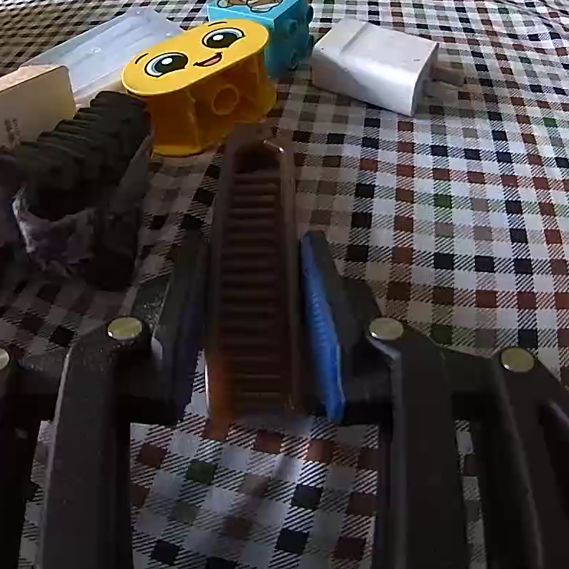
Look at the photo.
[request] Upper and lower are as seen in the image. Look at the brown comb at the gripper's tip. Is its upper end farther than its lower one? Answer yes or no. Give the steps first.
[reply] Ends: upper [257, 125]; lower [255, 424]
Axis, lower to upper (right, down, forward): x=-0.03, y=-0.90, z=0.43
Result: yes
